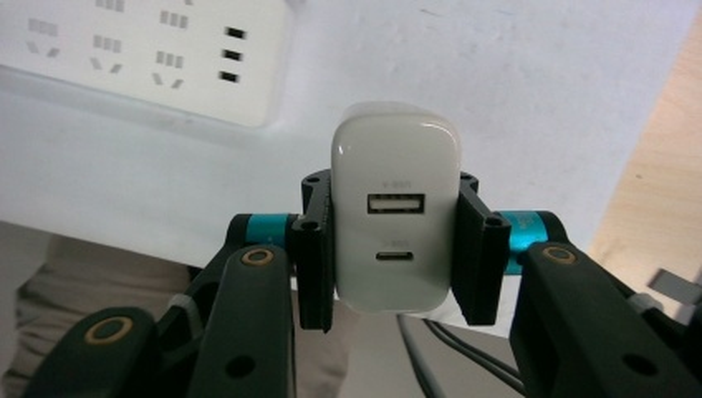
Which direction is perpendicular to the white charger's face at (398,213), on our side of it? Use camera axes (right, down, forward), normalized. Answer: x=0.00, y=0.27, z=-0.96
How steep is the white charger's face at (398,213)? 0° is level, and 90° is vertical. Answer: 2 degrees
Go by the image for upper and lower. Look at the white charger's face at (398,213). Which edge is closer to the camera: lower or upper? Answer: the upper edge
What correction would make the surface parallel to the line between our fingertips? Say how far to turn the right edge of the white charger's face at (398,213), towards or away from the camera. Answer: 0 degrees
